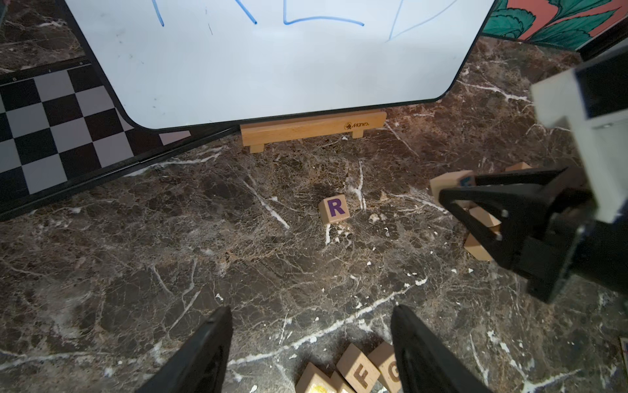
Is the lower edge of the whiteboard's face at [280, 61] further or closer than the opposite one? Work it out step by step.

Normal (right, down, forward): (0.32, 0.74, -0.59)
Result: Further.

